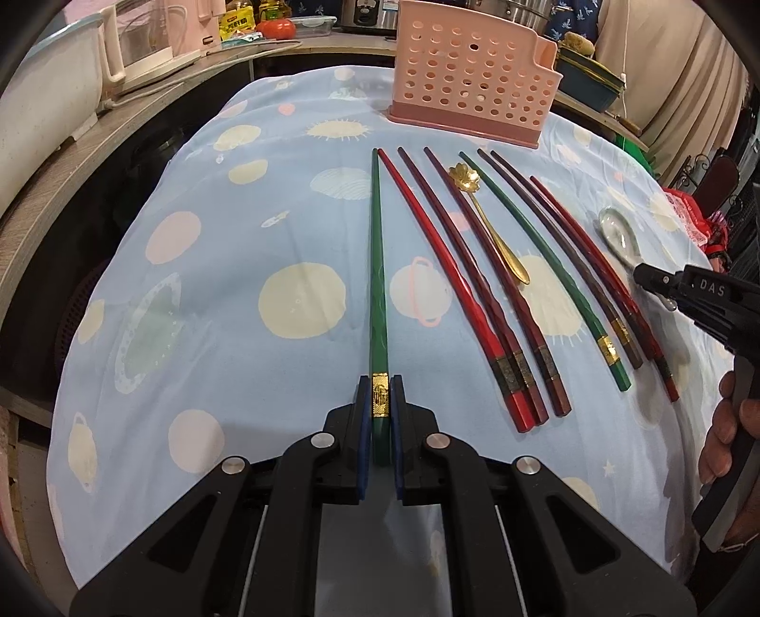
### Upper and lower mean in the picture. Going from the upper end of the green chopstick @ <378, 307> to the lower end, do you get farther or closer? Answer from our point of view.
closer

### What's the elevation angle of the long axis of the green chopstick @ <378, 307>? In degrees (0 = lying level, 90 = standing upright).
1 degree

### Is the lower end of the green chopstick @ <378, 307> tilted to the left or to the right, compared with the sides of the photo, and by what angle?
1 degree right

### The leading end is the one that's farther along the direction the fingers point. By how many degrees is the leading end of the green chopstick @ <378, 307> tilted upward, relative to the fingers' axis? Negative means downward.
42

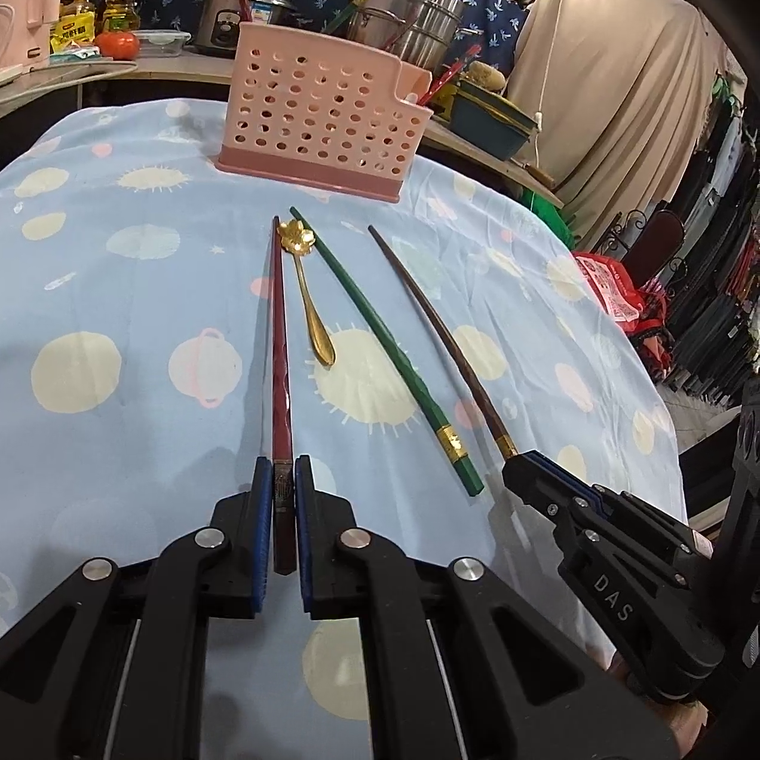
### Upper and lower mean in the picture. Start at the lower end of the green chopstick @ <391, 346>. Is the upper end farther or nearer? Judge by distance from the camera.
farther

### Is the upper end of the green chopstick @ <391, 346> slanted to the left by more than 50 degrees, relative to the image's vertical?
no

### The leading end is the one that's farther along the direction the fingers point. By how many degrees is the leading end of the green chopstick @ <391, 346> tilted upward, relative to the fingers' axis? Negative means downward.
43

